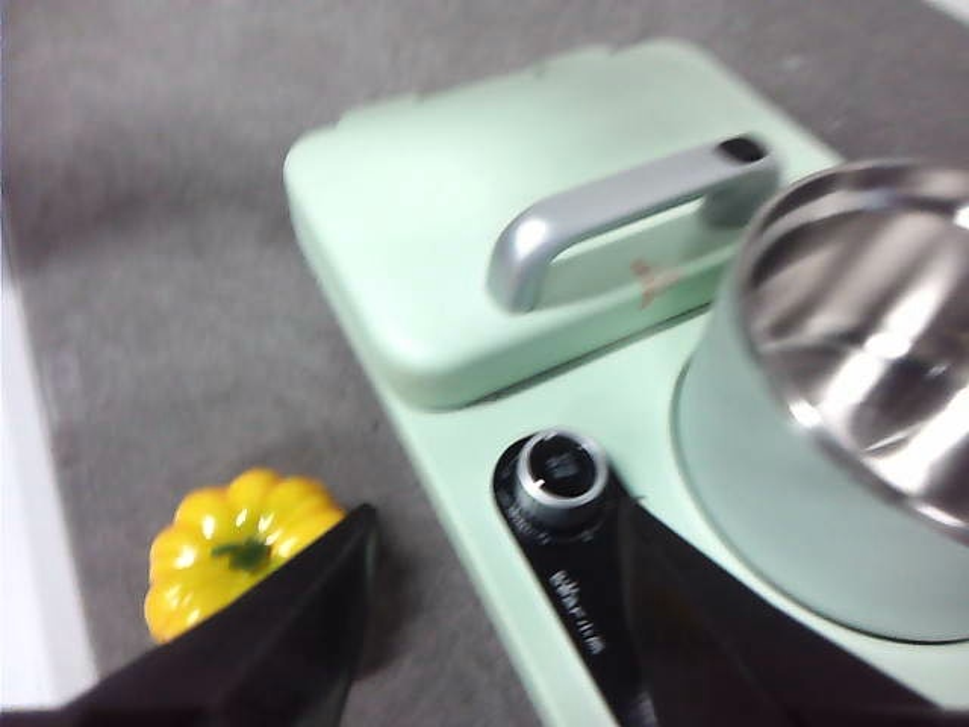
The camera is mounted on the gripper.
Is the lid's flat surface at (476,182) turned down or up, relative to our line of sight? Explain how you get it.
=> Normal (right, down, forward): x=0.02, y=-0.57, z=-0.82
Result: Up.
